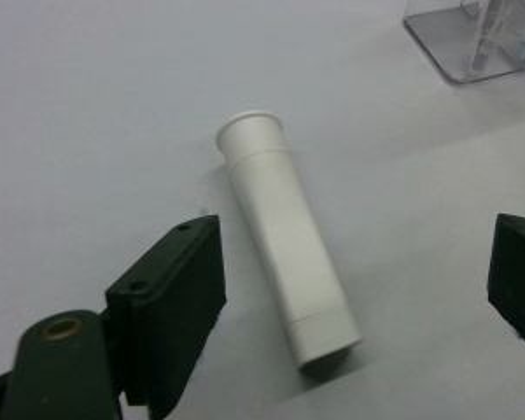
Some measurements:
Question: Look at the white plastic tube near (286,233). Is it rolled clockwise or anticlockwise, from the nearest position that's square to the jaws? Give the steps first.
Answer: Ends: upper (244,113); lower (330,354)
Axis, lower to upper (right, down, forward): x=-0.28, y=-0.85, z=0.45
Fingers: x=0.16, y=-0.30, z=0.94
Result: Anticlockwise.

